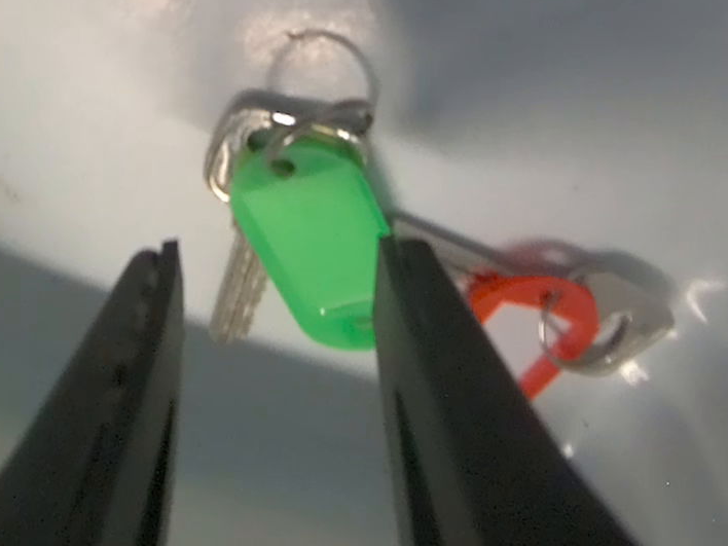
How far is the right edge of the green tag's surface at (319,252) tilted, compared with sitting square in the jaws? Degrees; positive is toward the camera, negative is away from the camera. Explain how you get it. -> Normal (right, down, forward): x=0.08, y=0.68, z=-0.73
Line between the fingertips: x=0.99, y=-0.02, z=0.13
Result: 2
